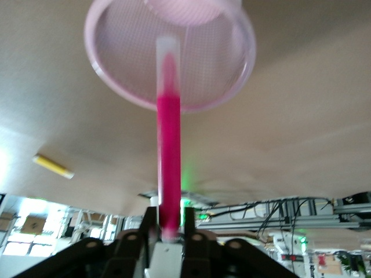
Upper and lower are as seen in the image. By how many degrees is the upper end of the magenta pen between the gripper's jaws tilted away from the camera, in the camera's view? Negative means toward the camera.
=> -3
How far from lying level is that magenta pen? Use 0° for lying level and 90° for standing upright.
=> 59 deg
